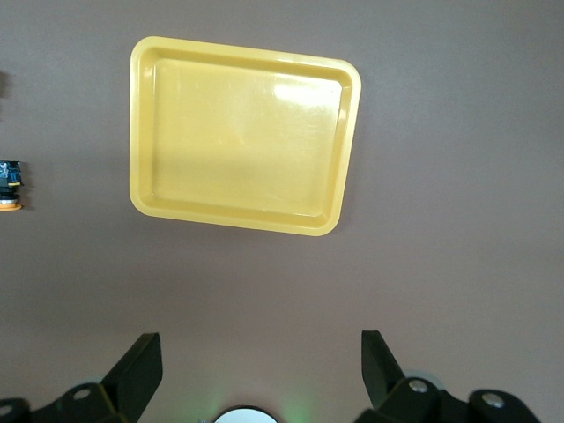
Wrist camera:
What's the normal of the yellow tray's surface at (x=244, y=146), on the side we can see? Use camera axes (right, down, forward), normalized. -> [-0.04, 0.25, -0.97]
